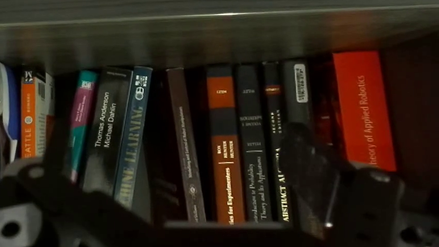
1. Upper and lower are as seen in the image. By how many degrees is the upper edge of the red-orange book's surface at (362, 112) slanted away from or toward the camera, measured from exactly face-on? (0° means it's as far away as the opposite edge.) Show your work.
Normal (right, down, forward): (0.25, -0.04, -0.97)
Result: away by 5 degrees
